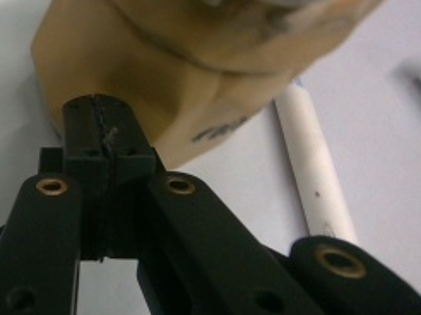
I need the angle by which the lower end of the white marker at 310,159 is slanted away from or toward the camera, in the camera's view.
23 degrees toward
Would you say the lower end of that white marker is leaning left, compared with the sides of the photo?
no
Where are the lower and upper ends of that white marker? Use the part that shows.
336,243 and 287,82
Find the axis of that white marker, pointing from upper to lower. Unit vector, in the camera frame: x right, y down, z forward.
[0.11, 0.91, -0.41]
